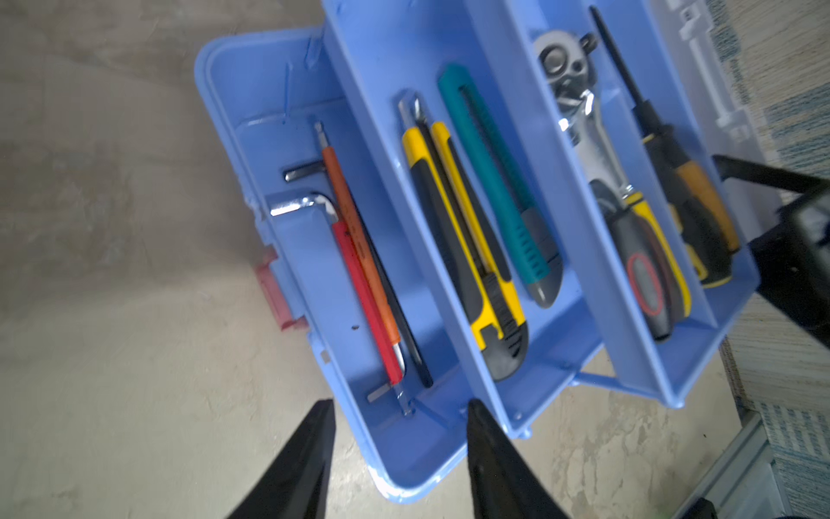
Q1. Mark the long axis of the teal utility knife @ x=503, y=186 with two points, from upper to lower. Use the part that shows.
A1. x=446, y=67 and x=559, y=303

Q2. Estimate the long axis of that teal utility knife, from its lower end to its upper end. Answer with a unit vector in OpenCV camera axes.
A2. x=-0.46, y=-0.89, z=-0.05

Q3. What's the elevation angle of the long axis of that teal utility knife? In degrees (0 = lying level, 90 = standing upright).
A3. 2 deg.

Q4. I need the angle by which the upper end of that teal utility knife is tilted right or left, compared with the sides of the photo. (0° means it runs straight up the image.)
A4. 26 deg left.

